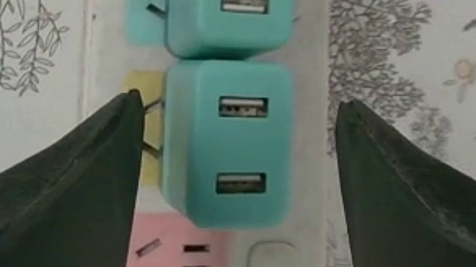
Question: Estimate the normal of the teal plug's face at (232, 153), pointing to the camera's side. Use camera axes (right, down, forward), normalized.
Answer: (0.24, 0.07, -0.97)

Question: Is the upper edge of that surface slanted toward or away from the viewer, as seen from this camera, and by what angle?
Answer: 6° toward

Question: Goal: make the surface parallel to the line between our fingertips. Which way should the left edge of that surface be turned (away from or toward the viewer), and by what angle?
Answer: Turn it 15° away from the viewer

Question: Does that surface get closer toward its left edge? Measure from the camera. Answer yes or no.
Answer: Yes

